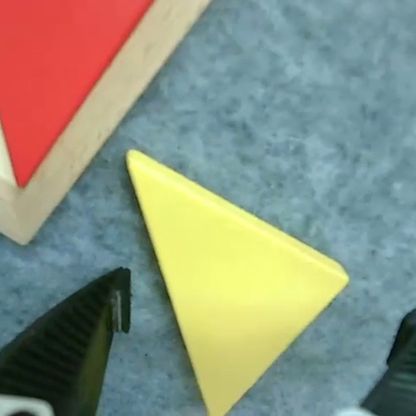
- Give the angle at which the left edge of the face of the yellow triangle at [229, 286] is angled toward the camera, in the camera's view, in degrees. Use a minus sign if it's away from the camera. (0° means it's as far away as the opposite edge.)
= 7
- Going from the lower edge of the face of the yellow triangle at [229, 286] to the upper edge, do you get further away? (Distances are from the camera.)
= No
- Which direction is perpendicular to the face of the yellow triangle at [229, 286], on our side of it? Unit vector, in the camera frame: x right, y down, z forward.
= x=0.07, y=0.36, z=-0.93
